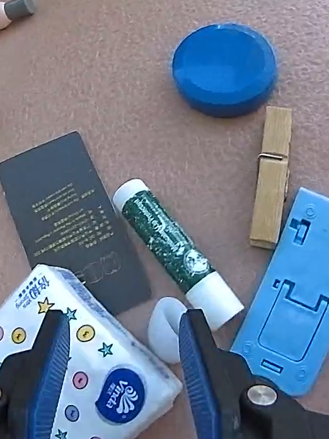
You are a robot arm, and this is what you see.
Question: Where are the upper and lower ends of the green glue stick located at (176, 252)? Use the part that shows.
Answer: (122, 185) and (229, 321)

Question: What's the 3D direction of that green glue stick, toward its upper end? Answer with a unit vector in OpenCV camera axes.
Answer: x=-0.59, y=-0.73, z=0.34

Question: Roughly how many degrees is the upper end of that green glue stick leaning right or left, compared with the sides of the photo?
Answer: left by 38°

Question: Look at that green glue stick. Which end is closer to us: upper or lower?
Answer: the lower end

